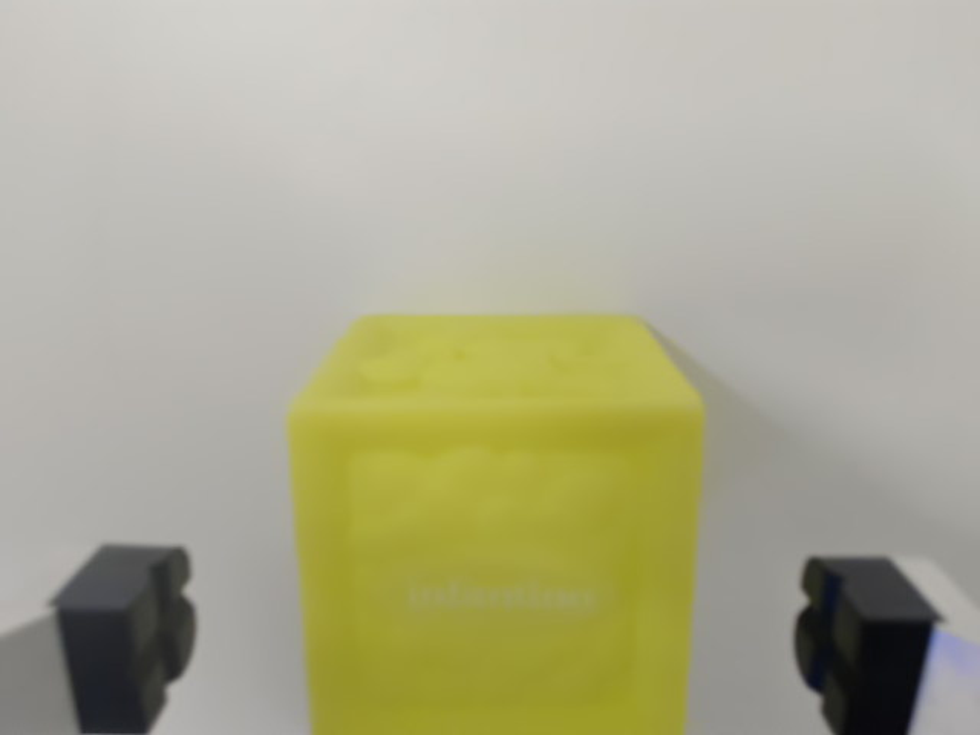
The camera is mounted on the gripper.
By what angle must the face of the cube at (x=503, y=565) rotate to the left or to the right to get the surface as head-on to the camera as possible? Turn it 2 degrees left
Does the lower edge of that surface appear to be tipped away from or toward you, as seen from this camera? Away
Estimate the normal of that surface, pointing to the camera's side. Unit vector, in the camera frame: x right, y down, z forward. (0.01, 0.27, -0.96)
